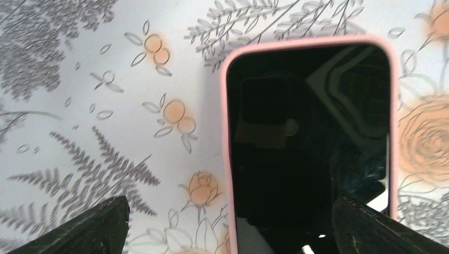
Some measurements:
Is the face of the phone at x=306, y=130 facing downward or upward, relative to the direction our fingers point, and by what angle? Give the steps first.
Normal (right, down, forward): [-0.10, 0.15, -0.98]
Fingers: [0.02, -0.42, 0.91]
Result: Up by 16°.

